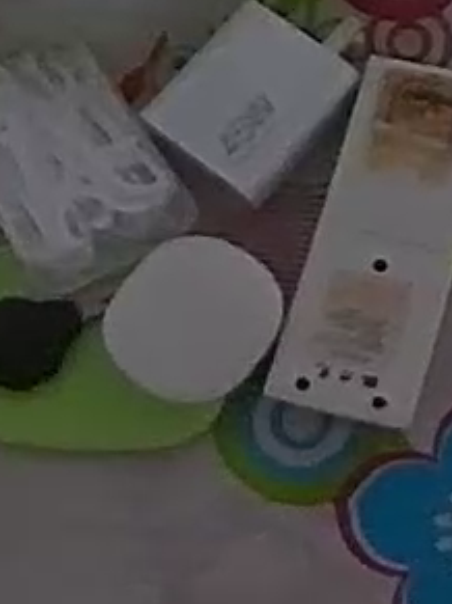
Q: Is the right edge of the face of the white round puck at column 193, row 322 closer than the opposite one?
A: Yes
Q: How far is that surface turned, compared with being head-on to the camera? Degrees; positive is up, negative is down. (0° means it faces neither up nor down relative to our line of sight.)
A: 7
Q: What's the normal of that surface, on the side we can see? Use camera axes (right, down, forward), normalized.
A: [-0.15, -0.13, -0.98]
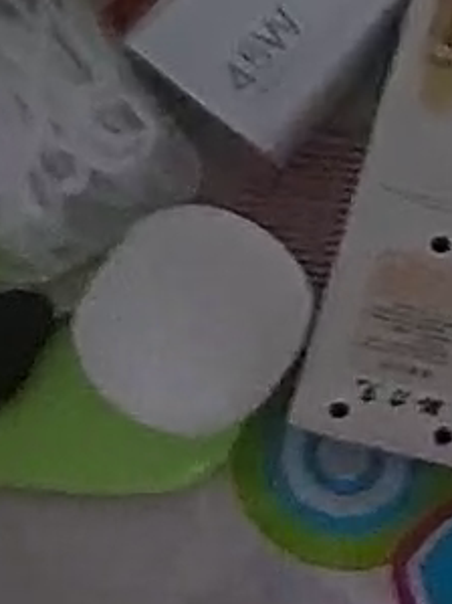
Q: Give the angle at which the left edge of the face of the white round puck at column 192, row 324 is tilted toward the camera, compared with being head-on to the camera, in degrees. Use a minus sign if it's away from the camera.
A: -14
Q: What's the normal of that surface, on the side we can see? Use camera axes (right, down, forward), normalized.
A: [-0.21, -0.09, -0.97]
